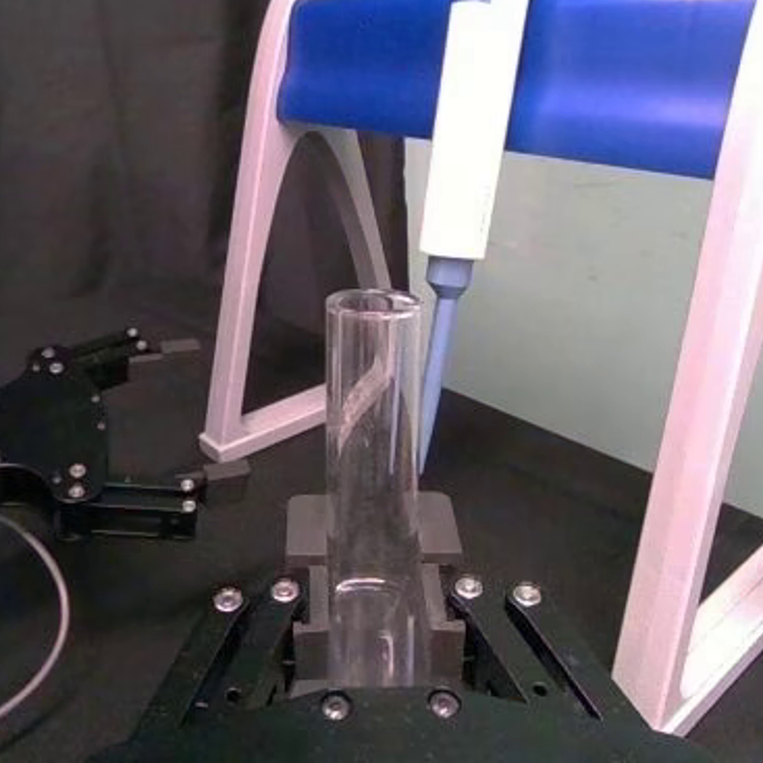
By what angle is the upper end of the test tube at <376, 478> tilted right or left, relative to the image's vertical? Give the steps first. Ends: upper <374, 290>; lower <379, 688>
Result: 1° left
